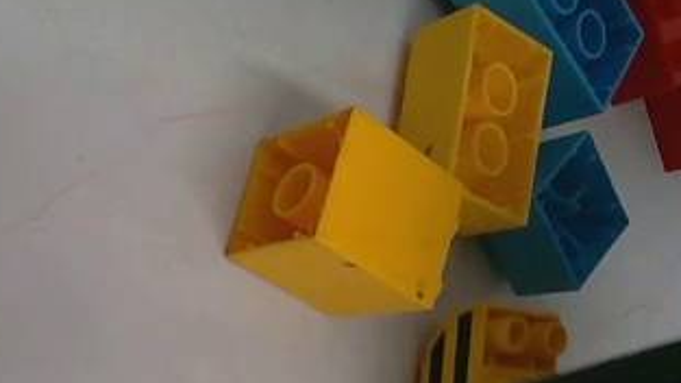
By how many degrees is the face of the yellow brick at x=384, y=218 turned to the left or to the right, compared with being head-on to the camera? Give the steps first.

Normal (right, down, forward): (0.70, -0.16, -0.70)
Result: Right by 48 degrees

